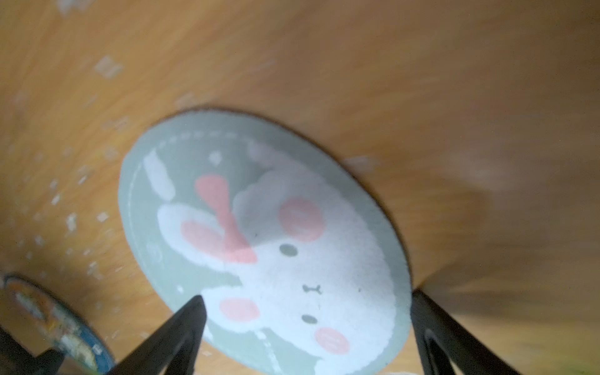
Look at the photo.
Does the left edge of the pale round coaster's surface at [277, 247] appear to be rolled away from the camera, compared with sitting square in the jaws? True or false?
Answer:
True
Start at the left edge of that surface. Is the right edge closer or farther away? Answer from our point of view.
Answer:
Closer
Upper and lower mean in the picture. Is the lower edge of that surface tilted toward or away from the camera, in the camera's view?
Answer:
Away
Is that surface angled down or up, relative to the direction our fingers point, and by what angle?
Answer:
1° up
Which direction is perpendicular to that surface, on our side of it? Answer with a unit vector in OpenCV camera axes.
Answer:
x=-0.29, y=0.41, z=-0.86
